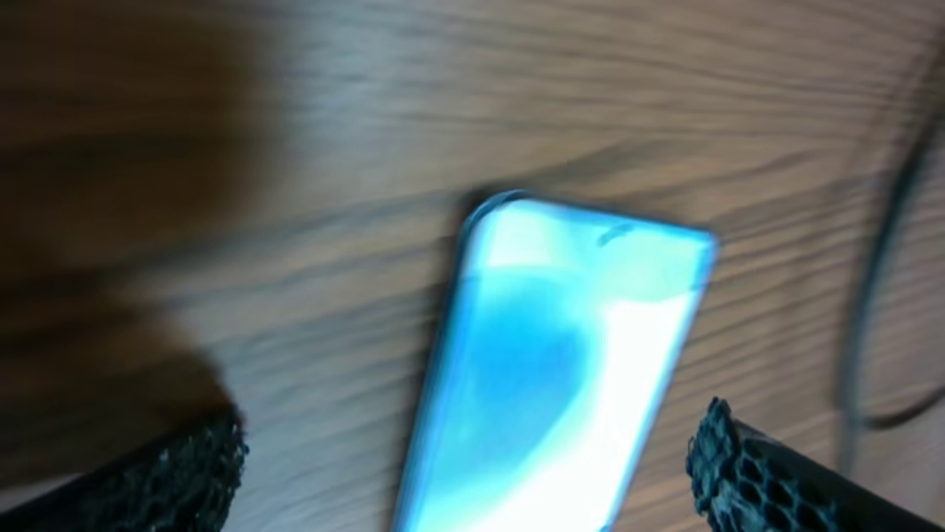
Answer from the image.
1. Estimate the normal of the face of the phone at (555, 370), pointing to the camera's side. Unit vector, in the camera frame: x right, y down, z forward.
[0.42, 0.32, -0.85]
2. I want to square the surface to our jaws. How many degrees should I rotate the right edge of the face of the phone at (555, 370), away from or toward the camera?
turn it toward the camera by 25 degrees
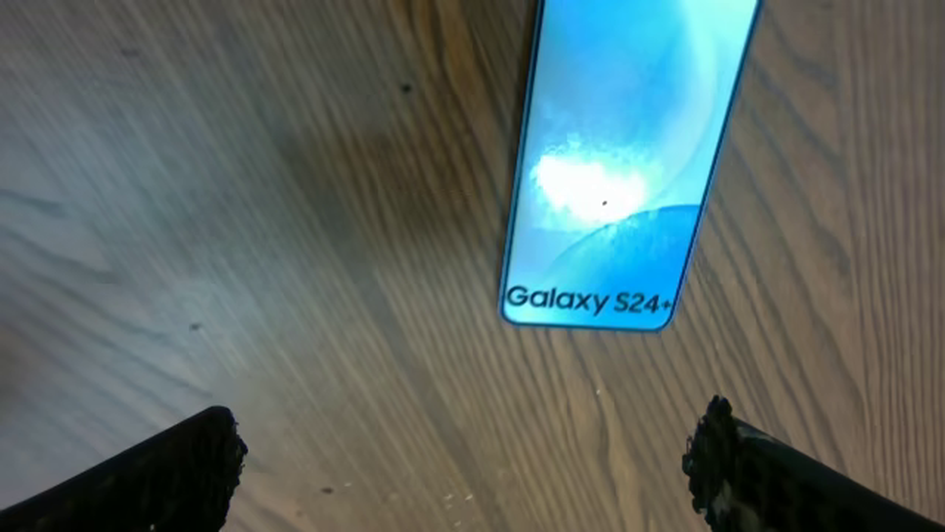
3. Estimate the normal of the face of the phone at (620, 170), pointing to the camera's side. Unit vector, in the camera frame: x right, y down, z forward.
[0.04, 0.37, -0.93]
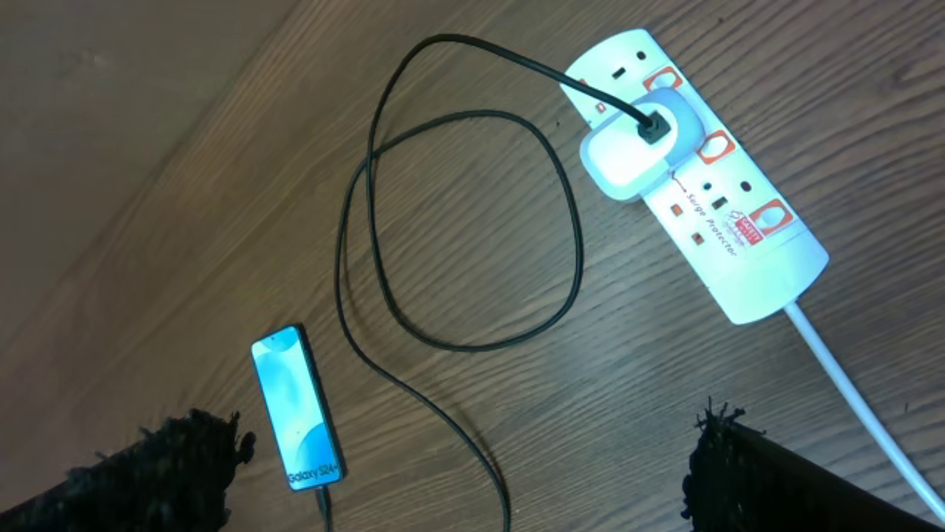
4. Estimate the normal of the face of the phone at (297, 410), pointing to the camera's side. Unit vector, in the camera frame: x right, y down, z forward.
[-0.43, 0.01, -0.90]
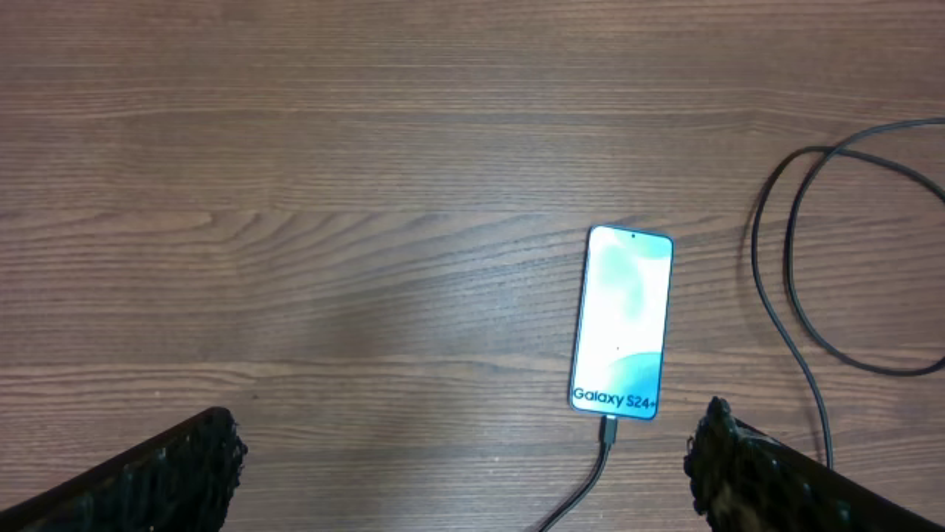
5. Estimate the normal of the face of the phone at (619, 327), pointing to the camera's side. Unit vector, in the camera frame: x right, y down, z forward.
[0.07, -0.13, -0.99]
